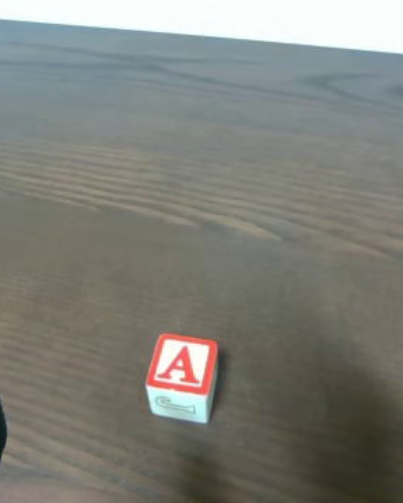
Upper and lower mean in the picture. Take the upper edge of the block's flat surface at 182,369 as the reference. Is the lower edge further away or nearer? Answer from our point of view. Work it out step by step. Normal (right, down, forward): [-0.05, -0.68, -0.73]
Result: nearer
